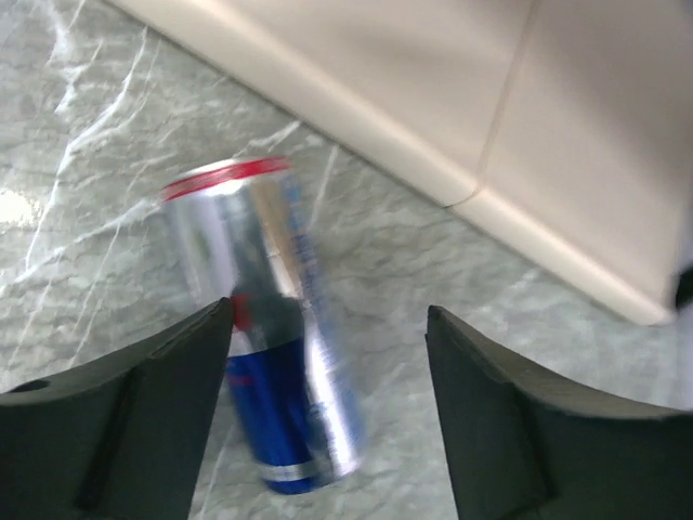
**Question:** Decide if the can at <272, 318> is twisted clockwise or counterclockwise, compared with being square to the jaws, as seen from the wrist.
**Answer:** counterclockwise

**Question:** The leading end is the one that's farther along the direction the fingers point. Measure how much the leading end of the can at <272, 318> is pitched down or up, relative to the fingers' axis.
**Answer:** 46° up

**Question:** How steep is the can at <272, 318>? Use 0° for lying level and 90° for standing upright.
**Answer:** 3°

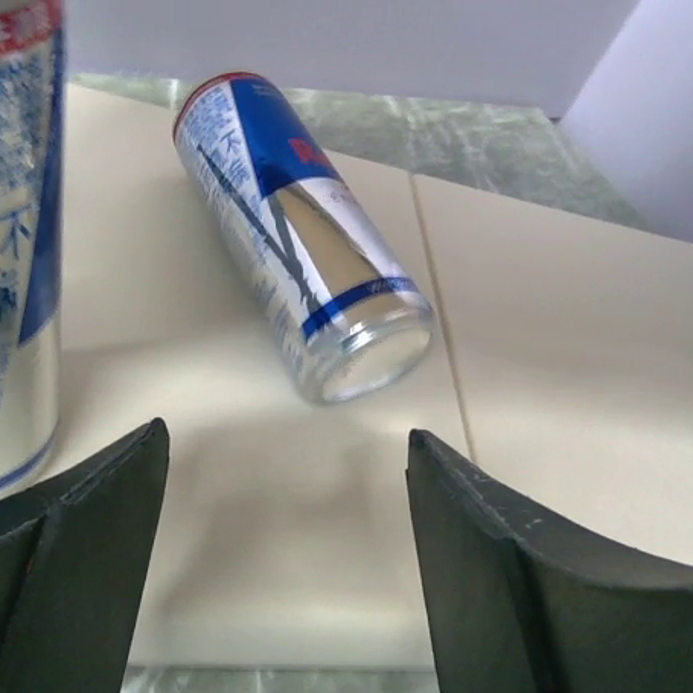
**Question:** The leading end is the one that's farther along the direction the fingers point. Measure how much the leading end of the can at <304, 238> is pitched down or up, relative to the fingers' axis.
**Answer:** 15° up

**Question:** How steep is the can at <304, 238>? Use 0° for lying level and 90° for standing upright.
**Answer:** 3°

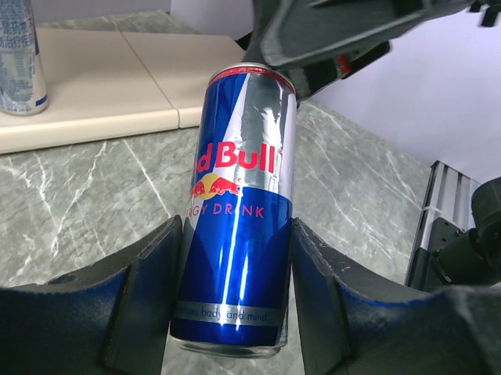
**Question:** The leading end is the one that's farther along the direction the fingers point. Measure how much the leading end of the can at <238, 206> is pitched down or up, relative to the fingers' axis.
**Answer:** 20° up

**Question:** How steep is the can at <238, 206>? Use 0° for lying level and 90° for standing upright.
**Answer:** 24°

